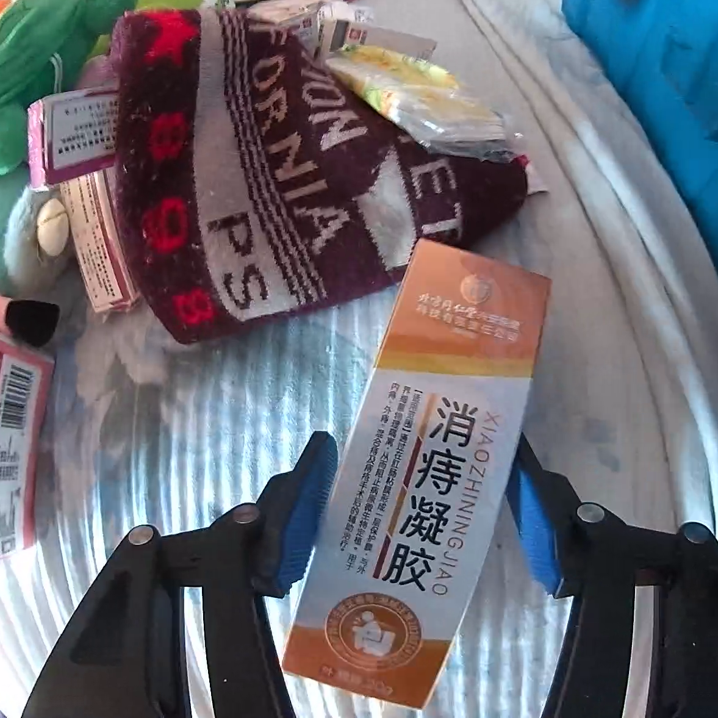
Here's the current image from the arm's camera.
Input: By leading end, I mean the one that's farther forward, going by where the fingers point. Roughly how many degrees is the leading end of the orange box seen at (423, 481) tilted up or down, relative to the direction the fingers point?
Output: 57 degrees up
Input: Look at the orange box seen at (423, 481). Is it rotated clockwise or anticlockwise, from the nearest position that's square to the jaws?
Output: Clockwise
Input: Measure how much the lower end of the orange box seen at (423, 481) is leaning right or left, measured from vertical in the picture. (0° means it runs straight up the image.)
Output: 15 degrees left
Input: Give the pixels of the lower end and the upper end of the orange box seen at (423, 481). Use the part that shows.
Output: (359, 699) and (478, 254)
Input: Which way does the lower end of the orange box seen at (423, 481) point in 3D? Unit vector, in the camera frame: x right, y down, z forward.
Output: (-0.29, 0.93, -0.21)
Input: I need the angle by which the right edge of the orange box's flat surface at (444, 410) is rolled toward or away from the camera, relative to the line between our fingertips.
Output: 1 degree away from the camera
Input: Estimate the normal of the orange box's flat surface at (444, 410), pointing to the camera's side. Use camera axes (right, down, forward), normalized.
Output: (-0.13, -0.21, -0.97)
